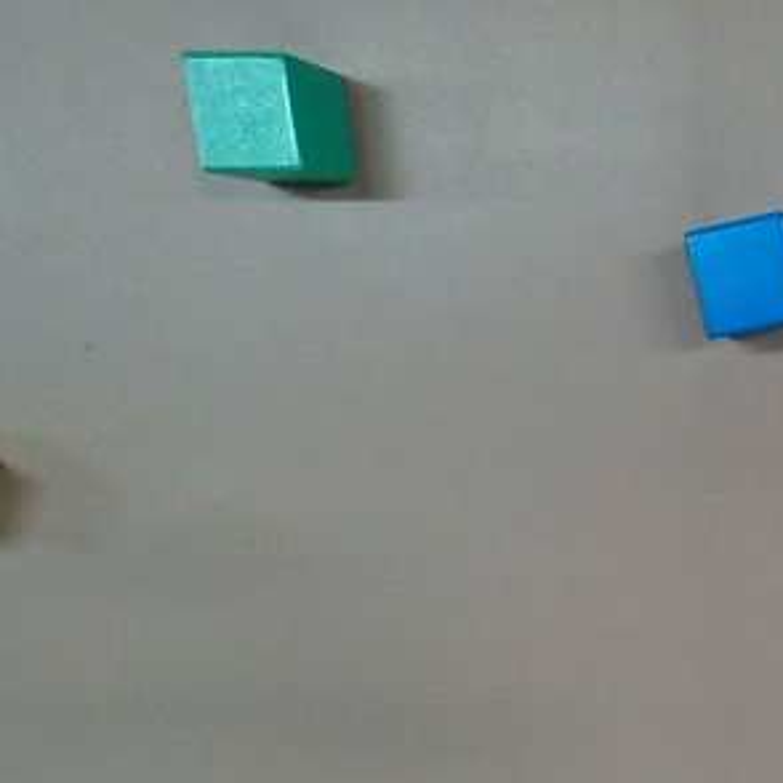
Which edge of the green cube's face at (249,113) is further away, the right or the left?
the left edge
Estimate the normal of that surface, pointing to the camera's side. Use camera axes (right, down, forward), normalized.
x=-0.42, y=0.12, z=-0.90
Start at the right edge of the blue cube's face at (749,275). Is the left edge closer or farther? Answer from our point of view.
farther
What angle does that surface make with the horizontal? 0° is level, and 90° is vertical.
1°
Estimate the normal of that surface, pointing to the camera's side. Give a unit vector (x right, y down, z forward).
x=-0.45, y=0.09, z=-0.89
